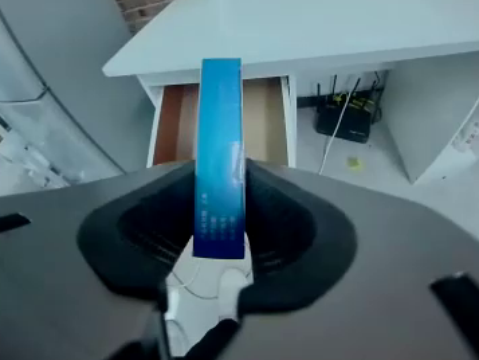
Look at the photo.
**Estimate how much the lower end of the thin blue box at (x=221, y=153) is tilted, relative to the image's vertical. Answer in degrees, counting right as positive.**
-1

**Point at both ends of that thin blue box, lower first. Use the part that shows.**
(x=219, y=258) and (x=222, y=59)

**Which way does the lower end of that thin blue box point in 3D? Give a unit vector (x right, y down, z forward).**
[-0.01, 0.98, 0.19]

